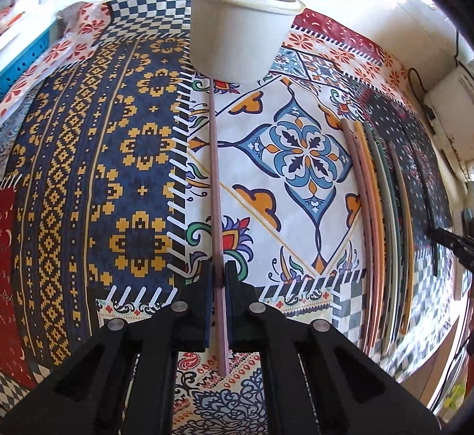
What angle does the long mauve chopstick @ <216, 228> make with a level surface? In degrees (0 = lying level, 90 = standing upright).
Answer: 2 deg
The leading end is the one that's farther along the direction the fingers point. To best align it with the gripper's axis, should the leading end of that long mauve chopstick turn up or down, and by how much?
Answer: turn it 61 deg down
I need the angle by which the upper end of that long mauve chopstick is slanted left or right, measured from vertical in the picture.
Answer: 2 deg left
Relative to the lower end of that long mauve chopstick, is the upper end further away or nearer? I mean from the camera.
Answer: further away
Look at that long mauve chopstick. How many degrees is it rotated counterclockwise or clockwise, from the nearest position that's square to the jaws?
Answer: 3 deg counterclockwise
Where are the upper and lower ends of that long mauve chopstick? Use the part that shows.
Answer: <211, 78> and <223, 376>
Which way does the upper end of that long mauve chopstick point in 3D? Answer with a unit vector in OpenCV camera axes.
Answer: x=-0.06, y=-0.97, z=0.23
